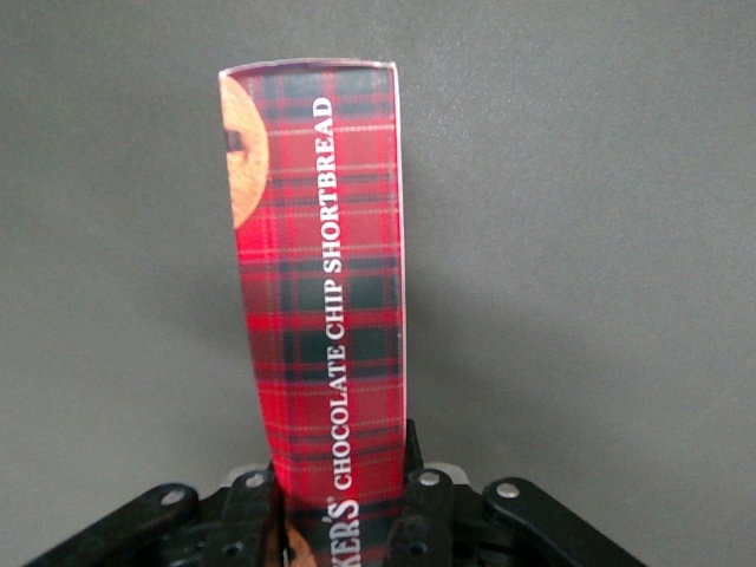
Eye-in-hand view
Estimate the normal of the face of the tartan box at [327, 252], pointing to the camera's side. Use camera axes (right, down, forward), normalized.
[0.05, 0.22, -0.97]
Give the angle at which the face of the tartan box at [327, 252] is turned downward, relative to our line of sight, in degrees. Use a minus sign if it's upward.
9
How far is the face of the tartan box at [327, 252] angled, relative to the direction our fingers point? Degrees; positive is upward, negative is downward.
-4
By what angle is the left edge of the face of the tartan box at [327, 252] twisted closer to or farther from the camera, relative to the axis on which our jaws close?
3 degrees closer
